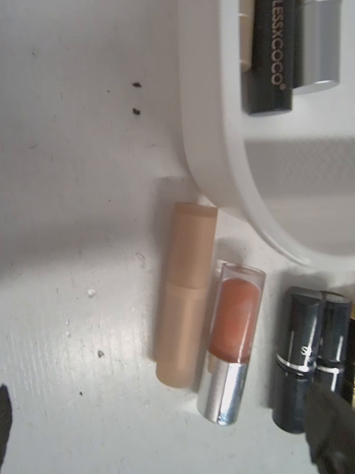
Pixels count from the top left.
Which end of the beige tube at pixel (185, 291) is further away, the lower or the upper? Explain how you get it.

Ends: upper (196, 204); lower (172, 386)
Axis, lower to upper (right, down, forward): [0.14, -0.97, -0.19]
Result: the lower end

